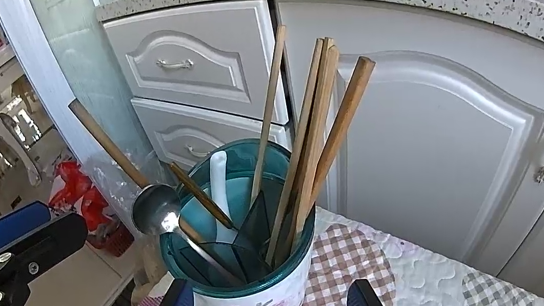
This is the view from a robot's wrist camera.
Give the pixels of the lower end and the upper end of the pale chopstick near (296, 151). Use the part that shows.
(268, 264) and (322, 38)
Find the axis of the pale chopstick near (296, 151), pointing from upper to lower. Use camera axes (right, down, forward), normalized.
x=-0.17, y=0.86, z=0.49
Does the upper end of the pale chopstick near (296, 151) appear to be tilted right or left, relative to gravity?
right
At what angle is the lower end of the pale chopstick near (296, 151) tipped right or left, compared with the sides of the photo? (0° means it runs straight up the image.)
13° left
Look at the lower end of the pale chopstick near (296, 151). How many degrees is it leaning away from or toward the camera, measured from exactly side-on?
32° away
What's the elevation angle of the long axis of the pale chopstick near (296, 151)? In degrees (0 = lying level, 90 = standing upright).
69°
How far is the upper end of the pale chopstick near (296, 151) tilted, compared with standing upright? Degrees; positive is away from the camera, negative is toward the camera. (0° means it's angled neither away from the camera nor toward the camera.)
9
